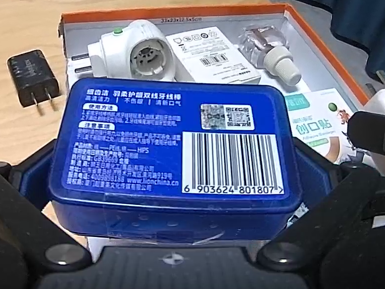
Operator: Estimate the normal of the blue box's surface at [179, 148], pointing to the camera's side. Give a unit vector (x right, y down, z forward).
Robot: (0.08, -0.54, -0.84)
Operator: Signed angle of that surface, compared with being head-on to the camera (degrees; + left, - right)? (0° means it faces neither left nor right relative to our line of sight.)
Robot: -4
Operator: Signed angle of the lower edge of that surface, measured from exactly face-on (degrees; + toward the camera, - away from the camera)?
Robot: 32
